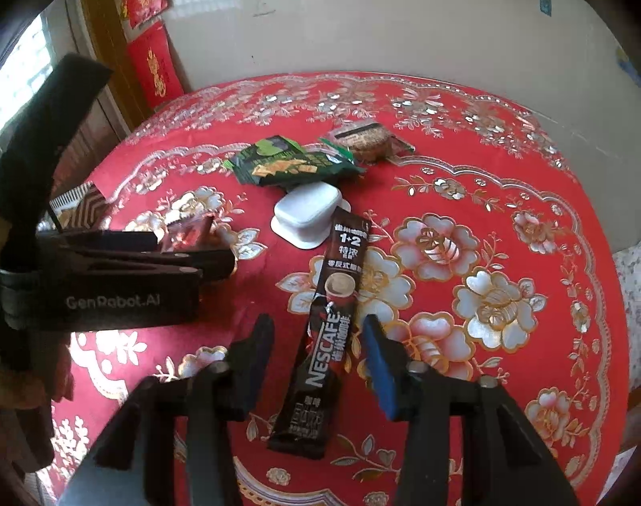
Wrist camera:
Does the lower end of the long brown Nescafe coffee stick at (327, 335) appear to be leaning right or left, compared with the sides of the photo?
left

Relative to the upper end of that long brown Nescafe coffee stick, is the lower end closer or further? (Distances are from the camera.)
closer

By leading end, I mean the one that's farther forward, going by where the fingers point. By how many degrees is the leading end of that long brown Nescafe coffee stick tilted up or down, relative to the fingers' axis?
44° up

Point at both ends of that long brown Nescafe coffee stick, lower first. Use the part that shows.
(296, 456) and (354, 210)

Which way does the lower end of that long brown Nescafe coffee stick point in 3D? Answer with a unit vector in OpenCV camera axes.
(-0.22, 0.82, -0.52)

